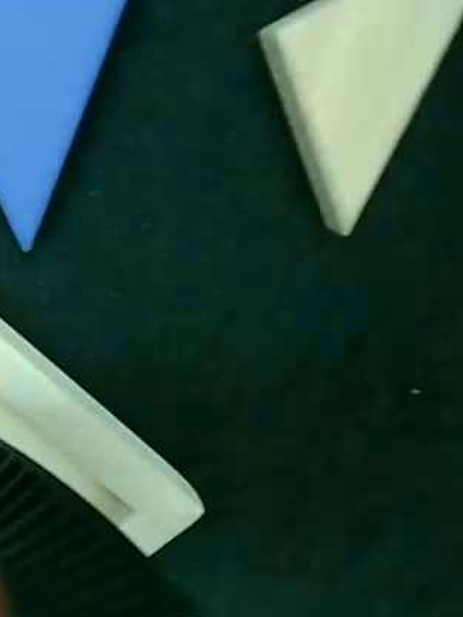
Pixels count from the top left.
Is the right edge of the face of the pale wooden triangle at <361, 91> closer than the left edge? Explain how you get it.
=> Normal (right, down, forward): x=0.32, y=0.33, z=-0.89
Result: No
